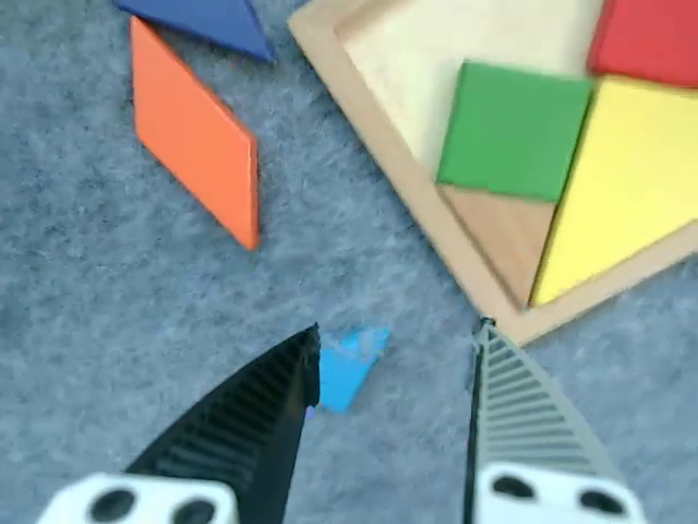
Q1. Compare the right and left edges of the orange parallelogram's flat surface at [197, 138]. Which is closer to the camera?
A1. the right edge

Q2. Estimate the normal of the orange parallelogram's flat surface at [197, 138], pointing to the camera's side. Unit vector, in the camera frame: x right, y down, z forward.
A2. (-0.10, 0.24, -0.97)

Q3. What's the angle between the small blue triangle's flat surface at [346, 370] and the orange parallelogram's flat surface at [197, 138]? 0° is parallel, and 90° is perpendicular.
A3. 5°

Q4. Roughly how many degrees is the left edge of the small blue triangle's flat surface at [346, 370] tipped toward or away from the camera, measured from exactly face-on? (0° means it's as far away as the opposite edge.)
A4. away from the camera by 1°

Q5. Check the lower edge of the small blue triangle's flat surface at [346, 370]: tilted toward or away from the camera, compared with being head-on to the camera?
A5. away from the camera

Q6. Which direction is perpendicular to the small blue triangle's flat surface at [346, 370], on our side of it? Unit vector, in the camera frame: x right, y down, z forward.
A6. (-0.01, 0.24, -0.97)

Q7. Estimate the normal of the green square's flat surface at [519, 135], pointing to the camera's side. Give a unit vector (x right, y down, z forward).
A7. (-0.06, 0.23, -0.97)

